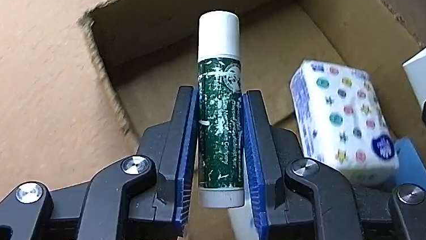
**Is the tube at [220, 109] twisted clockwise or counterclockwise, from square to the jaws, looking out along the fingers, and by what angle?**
0 degrees

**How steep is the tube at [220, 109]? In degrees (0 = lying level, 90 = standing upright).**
10 degrees

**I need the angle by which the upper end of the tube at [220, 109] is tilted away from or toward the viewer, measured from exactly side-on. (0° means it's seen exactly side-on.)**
10 degrees away

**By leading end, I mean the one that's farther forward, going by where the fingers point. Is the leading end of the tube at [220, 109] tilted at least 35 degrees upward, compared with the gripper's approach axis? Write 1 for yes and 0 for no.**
1

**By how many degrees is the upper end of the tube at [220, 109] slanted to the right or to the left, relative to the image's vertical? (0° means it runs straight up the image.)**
0 degrees

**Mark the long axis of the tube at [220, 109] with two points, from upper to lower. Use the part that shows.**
[220, 10] and [220, 208]

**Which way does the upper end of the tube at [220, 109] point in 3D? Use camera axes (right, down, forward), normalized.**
(0.00, -0.99, 0.13)

